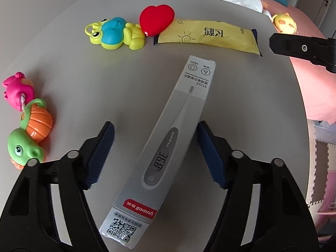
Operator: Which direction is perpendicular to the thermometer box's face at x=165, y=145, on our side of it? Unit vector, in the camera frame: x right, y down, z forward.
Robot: x=0.05, y=-0.34, z=-0.94
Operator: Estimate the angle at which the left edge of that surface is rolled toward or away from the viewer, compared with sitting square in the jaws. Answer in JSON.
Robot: {"direction": "away", "degrees": 2}
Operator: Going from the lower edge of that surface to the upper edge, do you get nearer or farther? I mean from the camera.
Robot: farther
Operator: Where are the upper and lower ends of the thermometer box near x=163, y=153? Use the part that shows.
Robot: x=204, y=57 and x=113, y=240
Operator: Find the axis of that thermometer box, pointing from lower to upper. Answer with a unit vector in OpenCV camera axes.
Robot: x=0.40, y=-0.85, z=0.33
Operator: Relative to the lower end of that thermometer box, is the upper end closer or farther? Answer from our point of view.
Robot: farther
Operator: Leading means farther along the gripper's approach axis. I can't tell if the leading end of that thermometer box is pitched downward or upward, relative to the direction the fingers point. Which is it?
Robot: up
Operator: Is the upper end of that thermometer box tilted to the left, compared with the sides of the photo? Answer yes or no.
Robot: no
